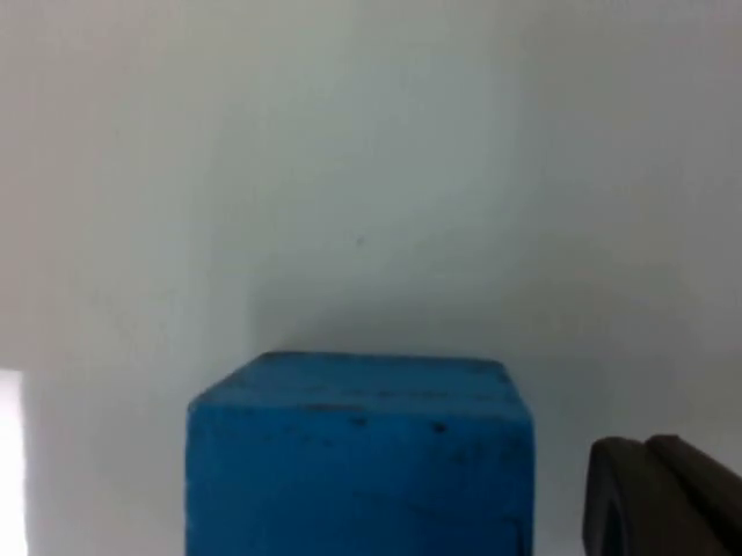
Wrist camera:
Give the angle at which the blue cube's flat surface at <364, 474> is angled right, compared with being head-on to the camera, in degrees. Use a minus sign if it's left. -7
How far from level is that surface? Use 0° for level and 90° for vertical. 3°
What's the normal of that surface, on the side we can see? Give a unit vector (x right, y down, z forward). [-0.11, -0.03, -0.99]
